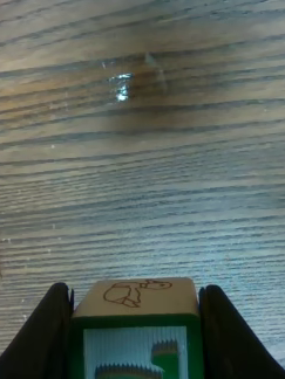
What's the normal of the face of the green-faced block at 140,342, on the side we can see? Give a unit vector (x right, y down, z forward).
(-0.04, 0.06, -1.00)
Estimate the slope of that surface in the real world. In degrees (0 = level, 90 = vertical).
20°
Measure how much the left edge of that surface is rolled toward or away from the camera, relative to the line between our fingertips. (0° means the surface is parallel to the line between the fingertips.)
away from the camera by 1°
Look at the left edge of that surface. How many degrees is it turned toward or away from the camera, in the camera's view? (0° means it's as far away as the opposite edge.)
away from the camera by 3°
